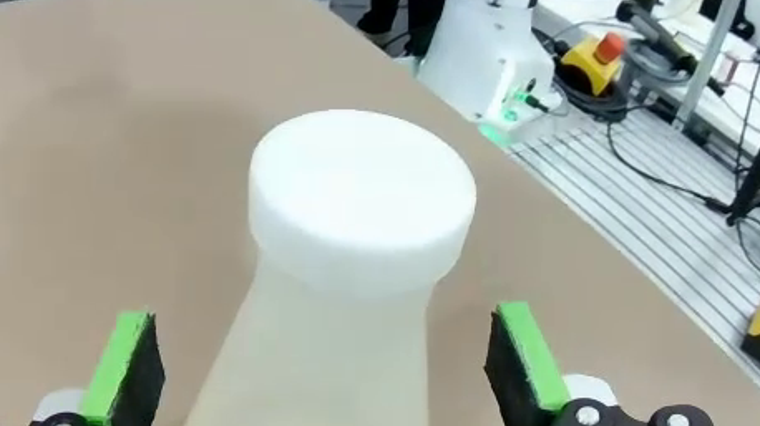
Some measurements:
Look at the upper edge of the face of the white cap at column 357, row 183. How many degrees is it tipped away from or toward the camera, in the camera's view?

53 degrees away from the camera.

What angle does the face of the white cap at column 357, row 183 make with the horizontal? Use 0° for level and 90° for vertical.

1 degree.

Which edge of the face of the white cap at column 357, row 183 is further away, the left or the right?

The right edge.

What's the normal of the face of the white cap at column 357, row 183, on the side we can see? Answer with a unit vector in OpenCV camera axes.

x=0.18, y=-0.76, z=-0.63

